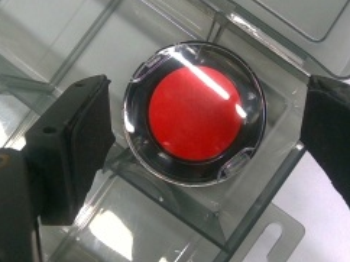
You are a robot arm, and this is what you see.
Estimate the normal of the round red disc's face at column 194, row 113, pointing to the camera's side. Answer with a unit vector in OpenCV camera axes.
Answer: [-0.03, 0.07, -1.00]
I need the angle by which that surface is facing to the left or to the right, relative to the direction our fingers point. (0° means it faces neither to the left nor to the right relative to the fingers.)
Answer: 1° to the left
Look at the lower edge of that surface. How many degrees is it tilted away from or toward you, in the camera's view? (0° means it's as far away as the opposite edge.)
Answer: 1° away from me
